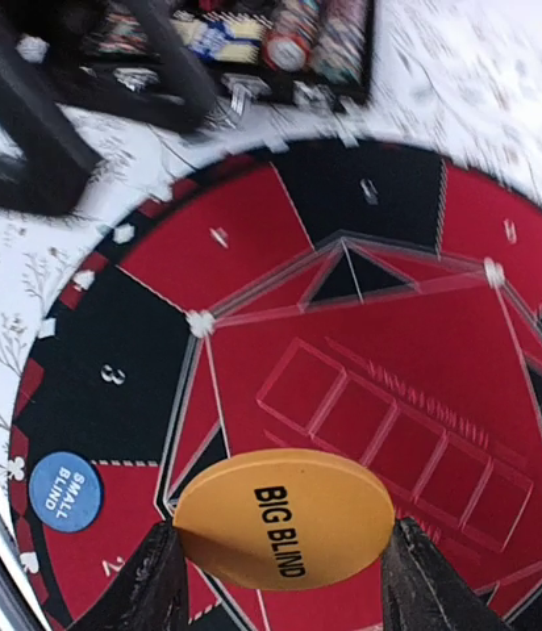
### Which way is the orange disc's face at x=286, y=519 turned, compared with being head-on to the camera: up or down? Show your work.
Normal (right, down, forward): (-0.02, 0.39, -0.92)
Result: Down

